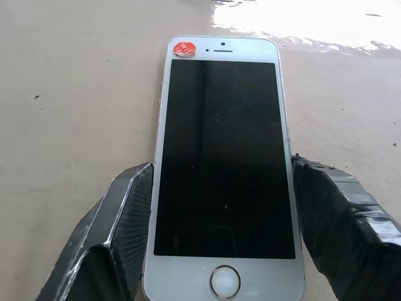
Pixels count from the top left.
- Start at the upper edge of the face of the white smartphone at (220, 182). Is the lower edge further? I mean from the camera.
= nope
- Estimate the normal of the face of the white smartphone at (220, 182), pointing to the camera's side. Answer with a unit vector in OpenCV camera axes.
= (0.02, -0.41, -0.91)
